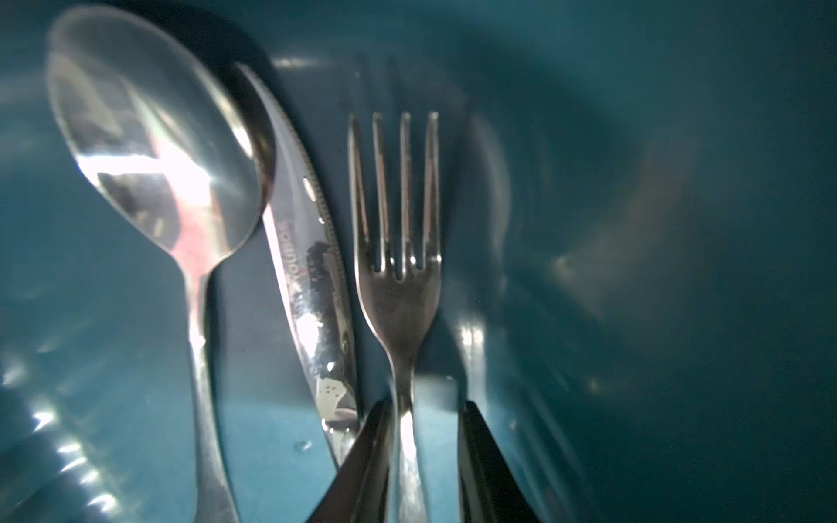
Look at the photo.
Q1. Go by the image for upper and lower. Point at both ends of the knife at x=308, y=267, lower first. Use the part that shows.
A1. x=346, y=462 and x=270, y=64

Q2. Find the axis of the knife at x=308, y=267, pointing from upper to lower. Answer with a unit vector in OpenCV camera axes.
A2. [0.06, 0.93, 0.36]

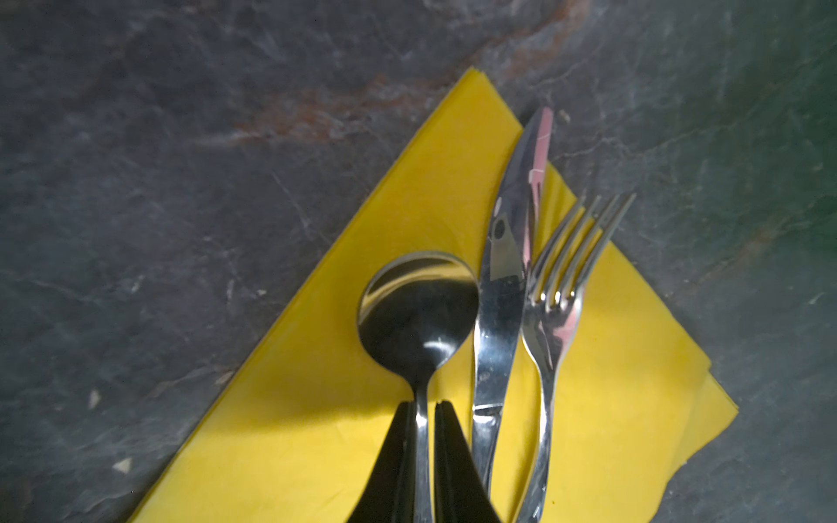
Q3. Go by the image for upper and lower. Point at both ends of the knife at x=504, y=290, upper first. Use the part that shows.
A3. x=533, y=107 and x=473, y=488

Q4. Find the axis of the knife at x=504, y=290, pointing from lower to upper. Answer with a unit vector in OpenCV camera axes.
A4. [0.06, -0.94, -0.33]

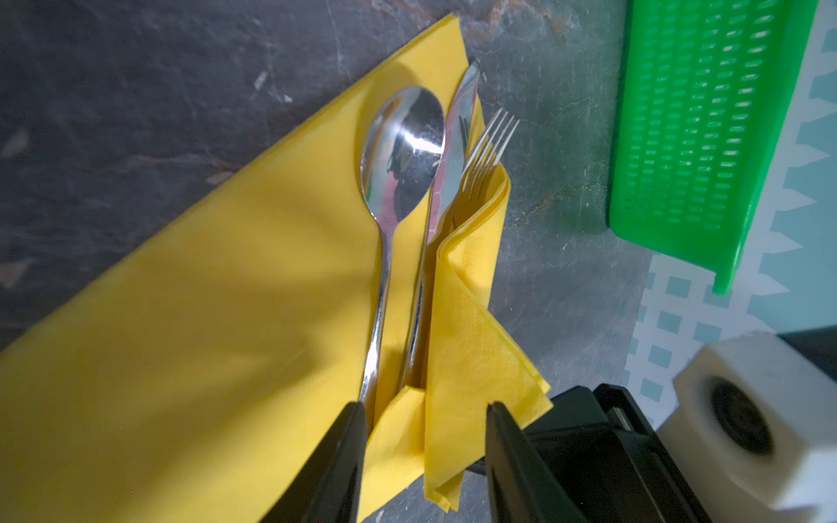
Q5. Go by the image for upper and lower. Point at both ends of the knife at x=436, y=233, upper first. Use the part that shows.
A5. x=471, y=59 and x=404, y=392

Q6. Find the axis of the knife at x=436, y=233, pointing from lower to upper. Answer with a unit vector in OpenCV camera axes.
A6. [0.21, -0.97, -0.10]

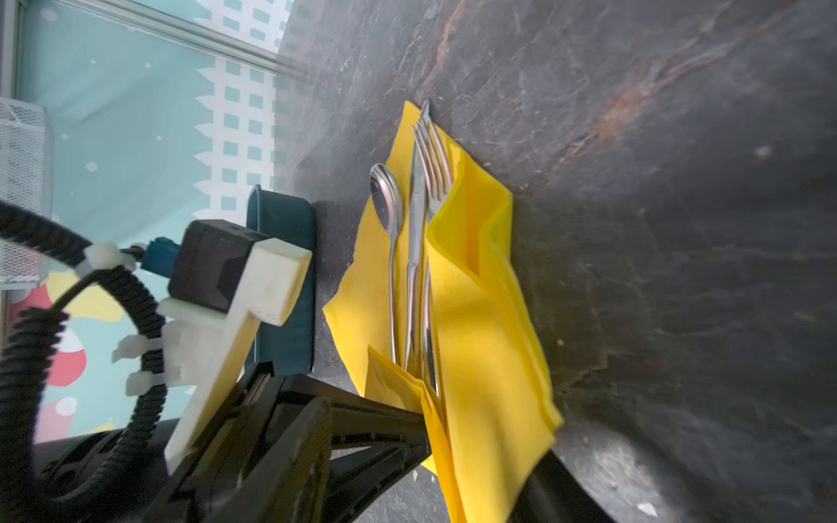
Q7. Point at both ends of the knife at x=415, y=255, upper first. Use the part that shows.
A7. x=419, y=142 and x=411, y=370

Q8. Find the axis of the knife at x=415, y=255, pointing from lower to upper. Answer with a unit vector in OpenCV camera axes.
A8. [0.04, -1.00, -0.04]

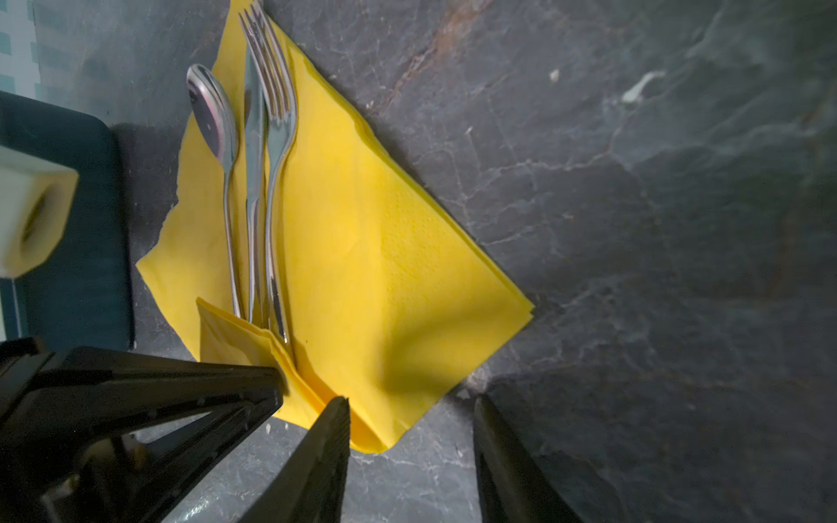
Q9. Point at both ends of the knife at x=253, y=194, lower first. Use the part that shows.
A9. x=252, y=321 and x=255, y=53

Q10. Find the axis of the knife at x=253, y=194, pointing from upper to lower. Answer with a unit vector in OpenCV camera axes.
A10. [-0.08, 0.98, 0.16]

